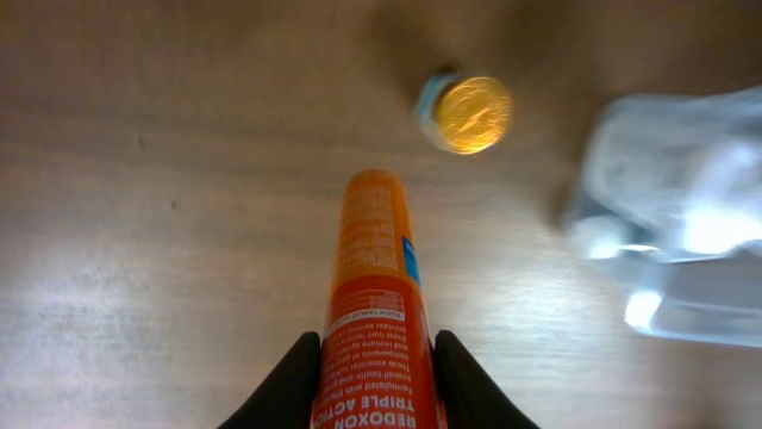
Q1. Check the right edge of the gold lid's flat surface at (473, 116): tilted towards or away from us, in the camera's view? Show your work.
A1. Normal (right, down, forward): (0.07, 0.33, -0.94)
Result: away from us

